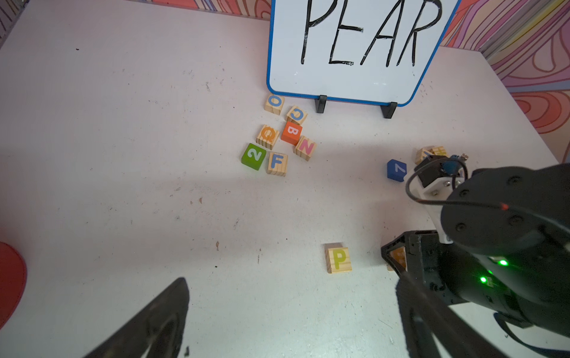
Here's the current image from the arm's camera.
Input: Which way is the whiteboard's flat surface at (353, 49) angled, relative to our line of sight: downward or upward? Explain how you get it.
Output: Normal (right, down, forward): x=0.14, y=0.64, z=-0.76
Result: down
